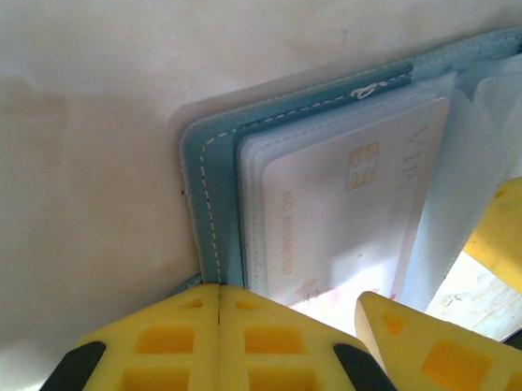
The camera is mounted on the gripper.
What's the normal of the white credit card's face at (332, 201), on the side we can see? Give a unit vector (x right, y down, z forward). [0.52, 0.51, -0.69]
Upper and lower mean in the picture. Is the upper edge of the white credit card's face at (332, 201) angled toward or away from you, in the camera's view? toward me
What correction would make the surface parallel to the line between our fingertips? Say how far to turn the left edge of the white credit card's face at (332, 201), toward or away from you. turn it 26° away from me
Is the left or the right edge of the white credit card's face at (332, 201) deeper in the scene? the right edge
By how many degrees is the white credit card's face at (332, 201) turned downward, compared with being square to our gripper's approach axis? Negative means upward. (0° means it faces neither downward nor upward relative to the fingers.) 4
